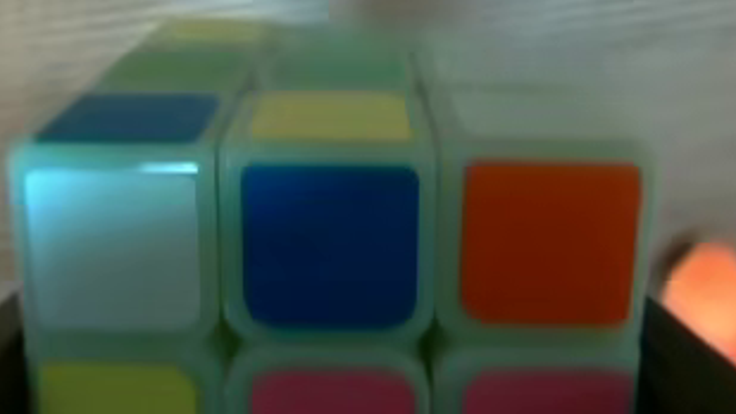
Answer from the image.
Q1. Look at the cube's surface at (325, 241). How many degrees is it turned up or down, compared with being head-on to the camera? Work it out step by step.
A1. Normal (right, down, forward): x=0.02, y=0.43, z=-0.90
Result: 28° down.

